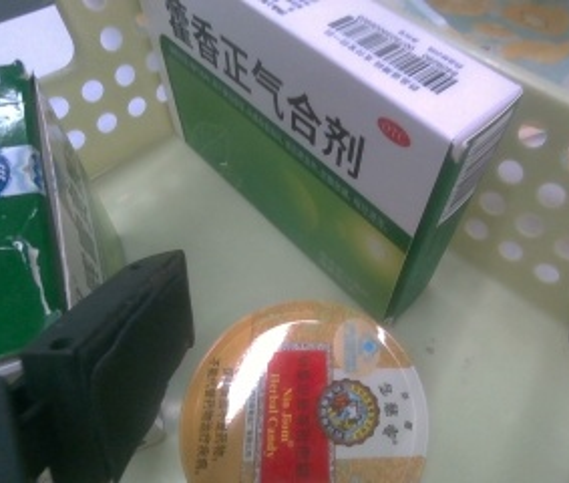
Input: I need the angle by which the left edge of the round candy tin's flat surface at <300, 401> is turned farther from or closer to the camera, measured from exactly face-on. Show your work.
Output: Normal (right, down, forward): x=-0.02, y=-0.53, z=-0.85
Result: 0°.
